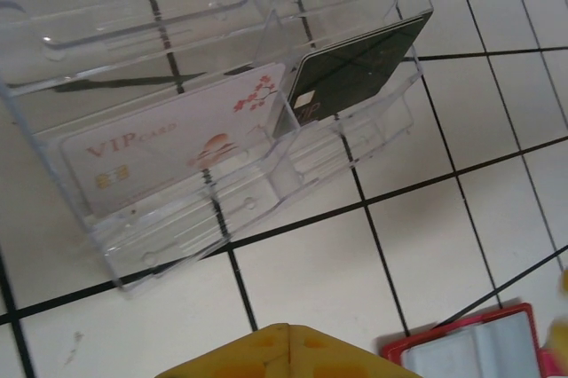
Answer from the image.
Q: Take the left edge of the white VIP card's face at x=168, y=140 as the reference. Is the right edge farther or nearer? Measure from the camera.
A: Farther
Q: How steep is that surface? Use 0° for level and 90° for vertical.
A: 72°
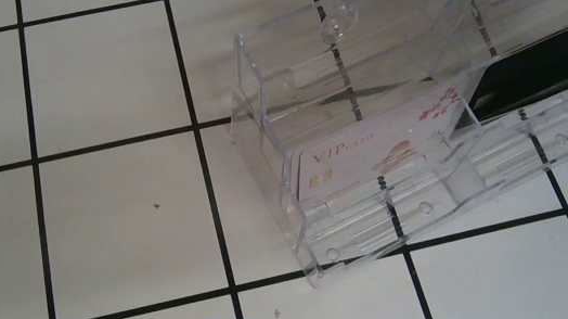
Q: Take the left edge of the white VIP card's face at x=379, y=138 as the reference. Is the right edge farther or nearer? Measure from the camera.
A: Farther
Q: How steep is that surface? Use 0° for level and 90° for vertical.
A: 74°
